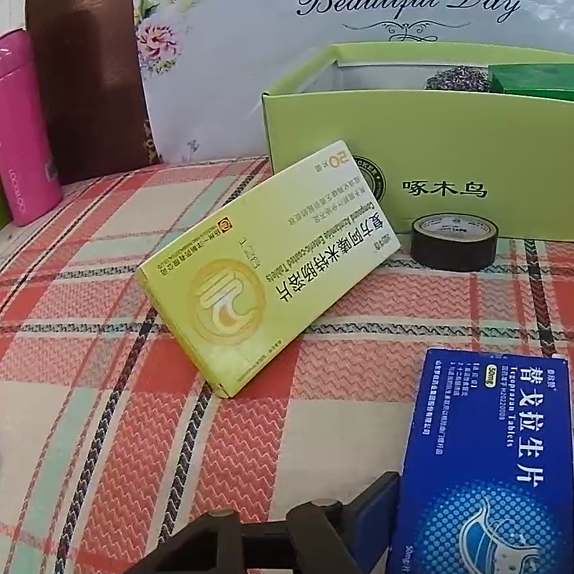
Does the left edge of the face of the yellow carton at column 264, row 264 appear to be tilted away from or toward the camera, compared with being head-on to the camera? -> toward
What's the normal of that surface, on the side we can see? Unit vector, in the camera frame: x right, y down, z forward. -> x=0.41, y=-0.14, z=-0.90
